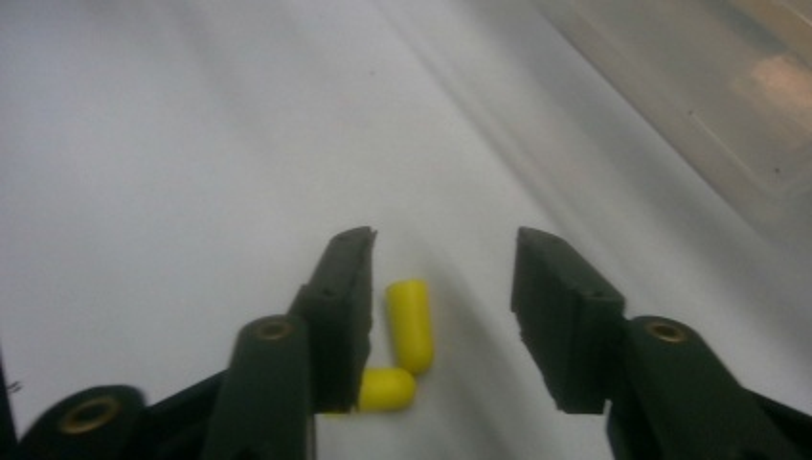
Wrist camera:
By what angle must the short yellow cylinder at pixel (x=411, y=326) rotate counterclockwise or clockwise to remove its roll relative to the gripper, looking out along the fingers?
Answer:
turn it 9° clockwise
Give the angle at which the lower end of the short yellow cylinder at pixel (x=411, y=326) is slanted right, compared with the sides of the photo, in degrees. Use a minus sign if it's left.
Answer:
7
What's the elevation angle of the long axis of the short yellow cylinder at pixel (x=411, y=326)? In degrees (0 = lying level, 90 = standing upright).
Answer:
5°
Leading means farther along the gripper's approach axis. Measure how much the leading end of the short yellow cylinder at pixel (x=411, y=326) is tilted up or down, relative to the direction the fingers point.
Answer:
54° up
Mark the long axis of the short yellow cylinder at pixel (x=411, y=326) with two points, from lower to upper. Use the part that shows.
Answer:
(x=417, y=373) and (x=405, y=280)
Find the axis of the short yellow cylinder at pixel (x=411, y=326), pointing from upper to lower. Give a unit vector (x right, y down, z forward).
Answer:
x=0.13, y=0.94, z=-0.31
